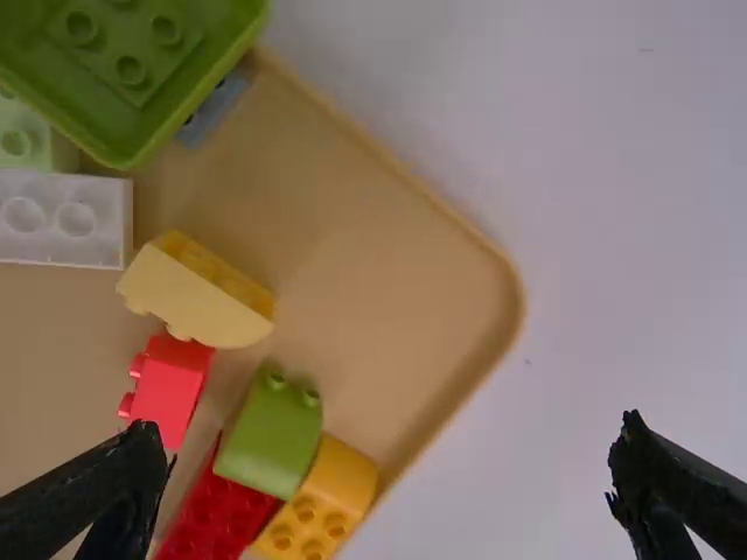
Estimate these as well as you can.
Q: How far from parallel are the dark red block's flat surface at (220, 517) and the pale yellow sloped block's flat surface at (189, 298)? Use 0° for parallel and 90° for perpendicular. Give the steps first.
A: Normal (right, down, forward): x=0.07, y=0.19, z=-0.98
Other normal: x=0.12, y=0.22, z=-0.97
Result: 3 deg
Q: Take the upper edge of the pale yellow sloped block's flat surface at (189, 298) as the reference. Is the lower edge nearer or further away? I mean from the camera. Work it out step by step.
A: Normal (right, down, forward): x=0.12, y=0.22, z=-0.97
Result: further away
